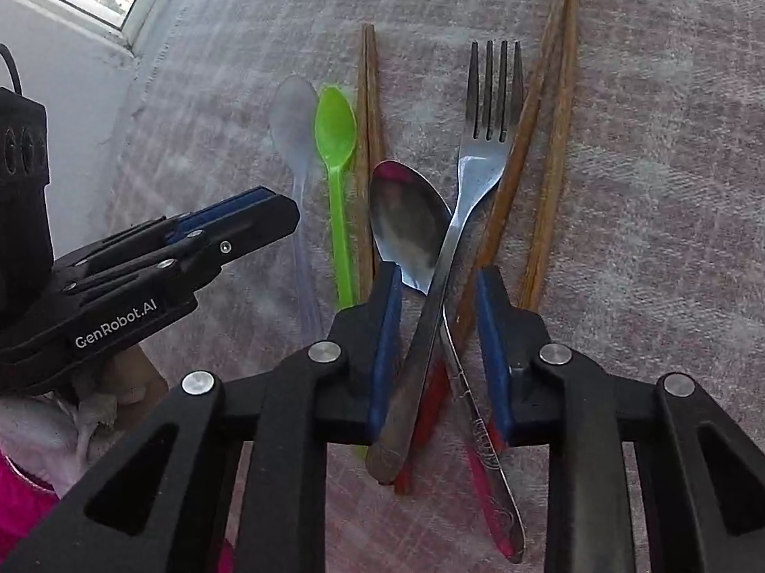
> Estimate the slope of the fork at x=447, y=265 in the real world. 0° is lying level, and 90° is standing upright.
4 degrees
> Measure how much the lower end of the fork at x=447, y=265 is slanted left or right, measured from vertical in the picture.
16 degrees left
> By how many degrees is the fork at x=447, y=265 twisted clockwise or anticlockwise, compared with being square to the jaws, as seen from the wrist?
18 degrees clockwise
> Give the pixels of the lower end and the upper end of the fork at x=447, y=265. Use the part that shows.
x=379, y=482 and x=507, y=42
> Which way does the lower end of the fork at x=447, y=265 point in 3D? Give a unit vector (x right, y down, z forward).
x=-0.29, y=0.95, z=0.09
